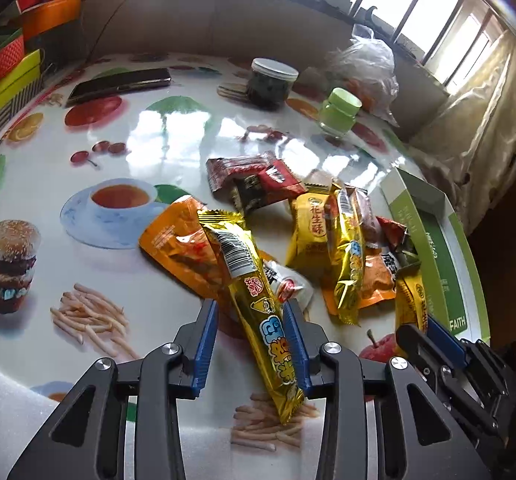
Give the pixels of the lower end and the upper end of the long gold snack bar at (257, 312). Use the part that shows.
(297, 419) and (219, 203)
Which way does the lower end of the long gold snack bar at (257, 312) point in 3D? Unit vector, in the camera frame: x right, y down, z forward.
x=0.34, y=0.92, z=-0.20
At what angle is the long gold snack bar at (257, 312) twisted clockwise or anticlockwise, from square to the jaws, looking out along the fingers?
22° anticlockwise.
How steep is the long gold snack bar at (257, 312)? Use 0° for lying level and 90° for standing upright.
10°.
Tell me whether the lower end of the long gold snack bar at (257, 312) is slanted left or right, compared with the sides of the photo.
Right.
